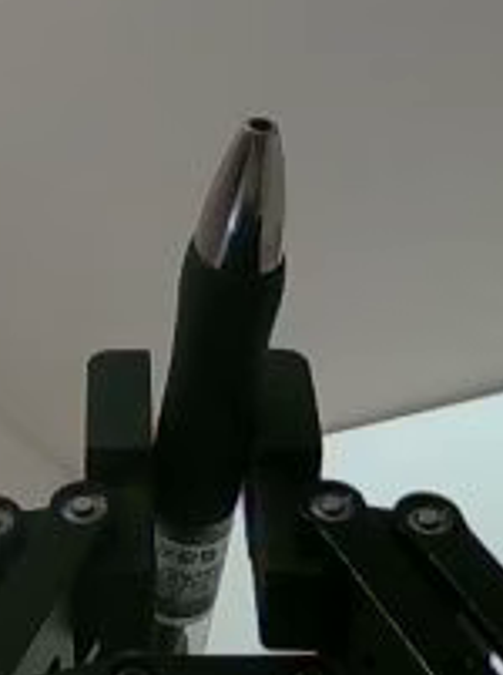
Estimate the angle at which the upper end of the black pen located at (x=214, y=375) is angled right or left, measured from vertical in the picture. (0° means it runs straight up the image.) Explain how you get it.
Ends: upper (x=257, y=117); lower (x=167, y=650)
Result: 10 degrees right
